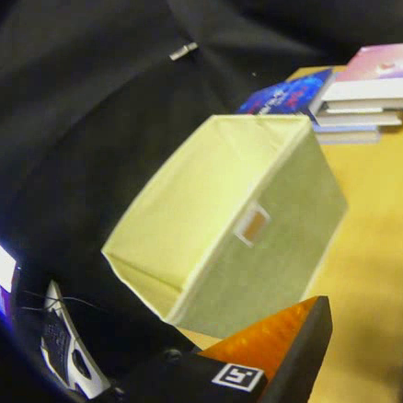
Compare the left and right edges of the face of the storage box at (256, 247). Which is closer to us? the left edge
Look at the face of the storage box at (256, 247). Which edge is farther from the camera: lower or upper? the lower edge
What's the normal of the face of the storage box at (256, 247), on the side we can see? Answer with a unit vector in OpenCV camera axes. (0.56, 0.22, -0.80)
